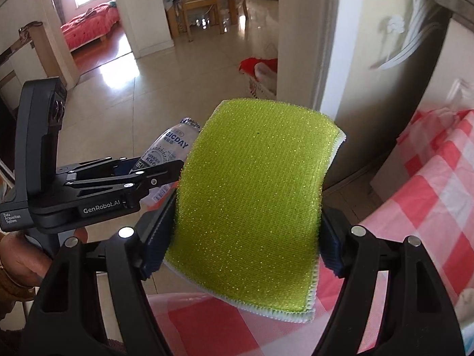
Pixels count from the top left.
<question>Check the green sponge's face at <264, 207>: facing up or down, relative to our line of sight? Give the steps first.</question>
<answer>Normal (right, down, forward): (-0.12, -0.40, -0.91)
Result: up</answer>
